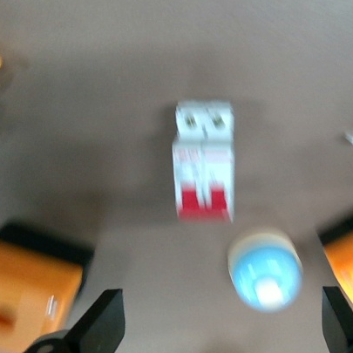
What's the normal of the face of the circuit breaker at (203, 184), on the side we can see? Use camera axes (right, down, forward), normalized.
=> [-0.11, 0.26, -0.96]
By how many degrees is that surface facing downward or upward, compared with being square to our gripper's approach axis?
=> 7° down.
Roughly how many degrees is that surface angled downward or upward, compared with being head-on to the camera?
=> 16° down.
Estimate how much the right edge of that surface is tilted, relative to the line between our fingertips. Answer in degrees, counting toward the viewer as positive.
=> -4
